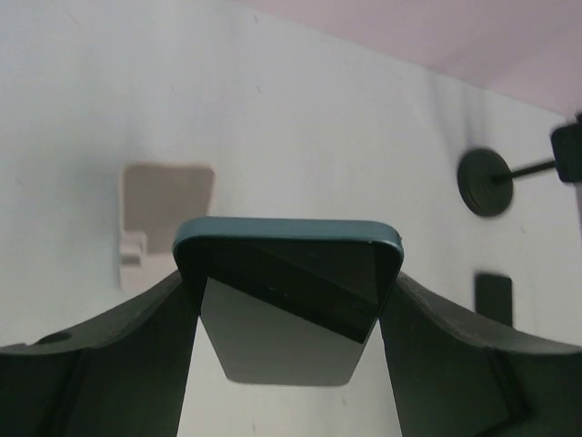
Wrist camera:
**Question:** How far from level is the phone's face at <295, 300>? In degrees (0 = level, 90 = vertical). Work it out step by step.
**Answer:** Normal (right, down, forward): [-0.03, 0.75, -0.66]
Up: [0.41, -0.16, -0.90]
Result: 63°

